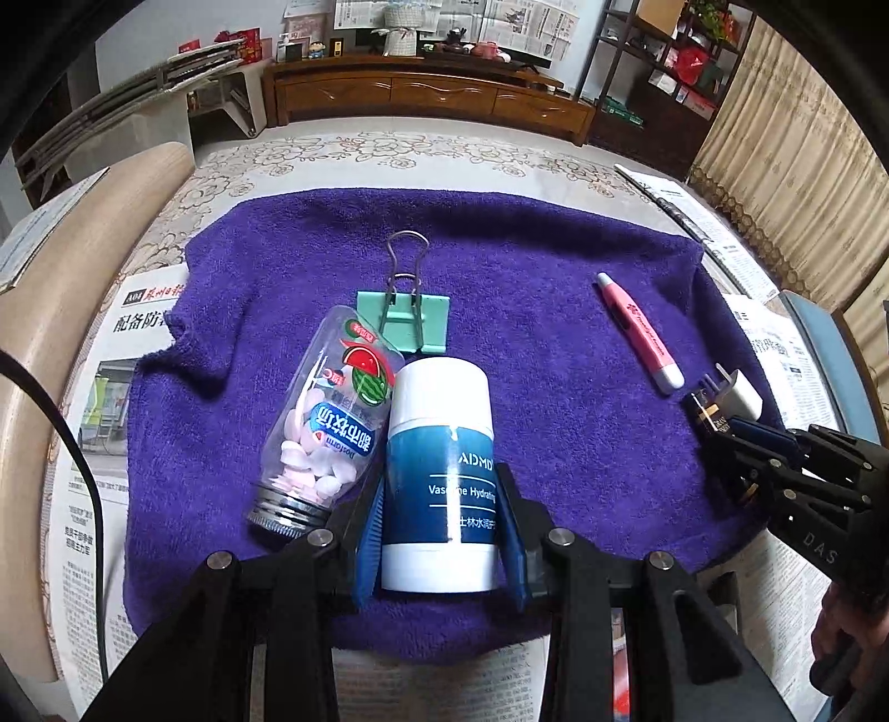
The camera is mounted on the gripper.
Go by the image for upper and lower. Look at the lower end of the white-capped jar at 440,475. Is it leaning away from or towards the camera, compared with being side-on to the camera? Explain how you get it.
Ends: lower 434,592; upper 445,357
Axis, upper to lower (right, down, forward): (-0.04, 0.85, -0.53)
Result: Towards
